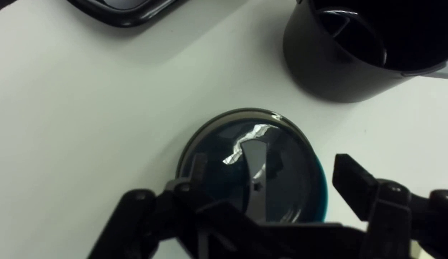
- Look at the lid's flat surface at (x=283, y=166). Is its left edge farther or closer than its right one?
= Closer.
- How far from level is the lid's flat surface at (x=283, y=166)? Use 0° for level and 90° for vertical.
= 3 degrees.
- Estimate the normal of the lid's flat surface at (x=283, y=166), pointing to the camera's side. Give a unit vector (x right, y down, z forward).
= x=0.13, y=-0.21, z=-0.97
